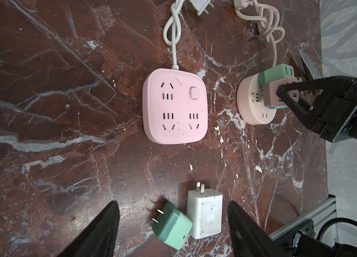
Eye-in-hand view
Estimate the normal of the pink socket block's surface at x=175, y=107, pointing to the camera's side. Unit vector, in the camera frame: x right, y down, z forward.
(0.49, -0.03, -0.87)
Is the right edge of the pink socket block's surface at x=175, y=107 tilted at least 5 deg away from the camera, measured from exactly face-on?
yes
